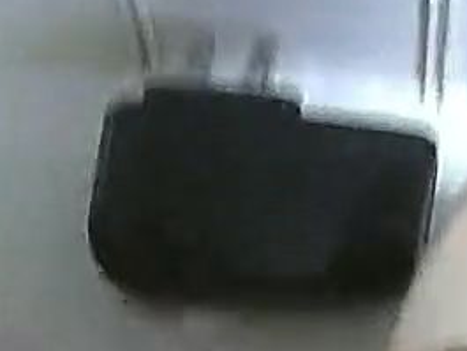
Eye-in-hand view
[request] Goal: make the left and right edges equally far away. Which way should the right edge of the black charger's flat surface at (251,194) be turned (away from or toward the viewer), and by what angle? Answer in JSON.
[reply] {"turn": "away", "degrees": 7}
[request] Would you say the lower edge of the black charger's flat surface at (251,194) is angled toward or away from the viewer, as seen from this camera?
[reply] Toward
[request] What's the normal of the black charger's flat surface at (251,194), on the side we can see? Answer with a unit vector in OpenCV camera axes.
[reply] [-0.13, -0.40, -0.91]
